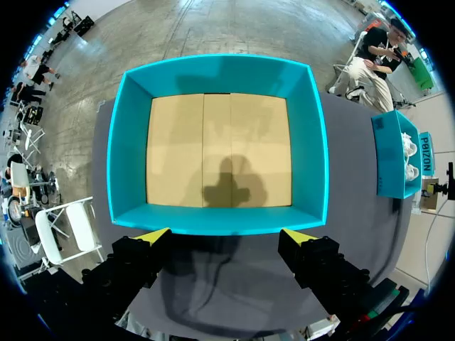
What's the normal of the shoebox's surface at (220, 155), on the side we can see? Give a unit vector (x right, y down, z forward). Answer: x=0.02, y=-0.01, z=-1.00
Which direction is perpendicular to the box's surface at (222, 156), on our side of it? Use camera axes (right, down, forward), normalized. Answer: x=0.02, y=-0.01, z=-1.00
